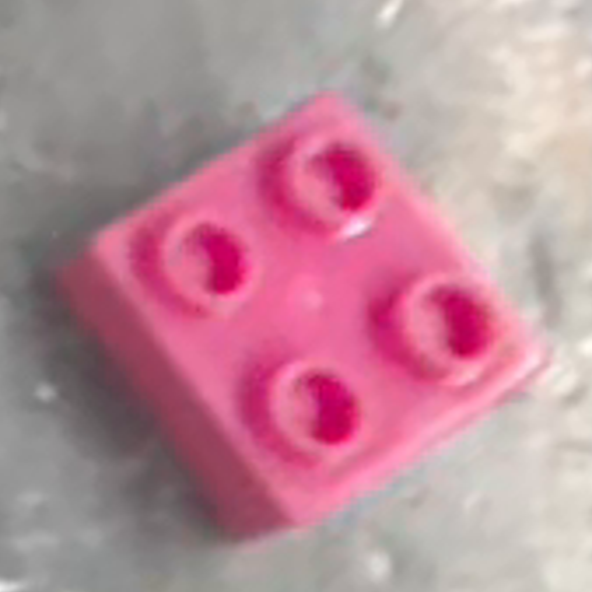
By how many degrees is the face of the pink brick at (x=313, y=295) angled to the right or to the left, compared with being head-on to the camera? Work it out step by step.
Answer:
Normal (right, down, forward): x=0.25, y=-0.17, z=-0.95
Result: 15 deg right
